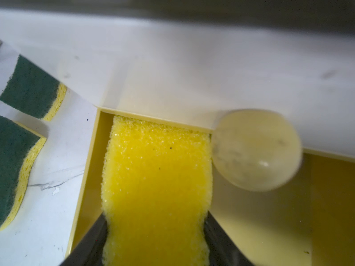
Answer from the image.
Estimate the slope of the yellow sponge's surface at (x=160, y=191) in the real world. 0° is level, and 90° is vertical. 16°.
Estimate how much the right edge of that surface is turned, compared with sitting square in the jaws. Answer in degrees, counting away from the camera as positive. -2
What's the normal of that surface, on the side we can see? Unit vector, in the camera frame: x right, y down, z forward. x=0.10, y=-0.43, z=-0.90
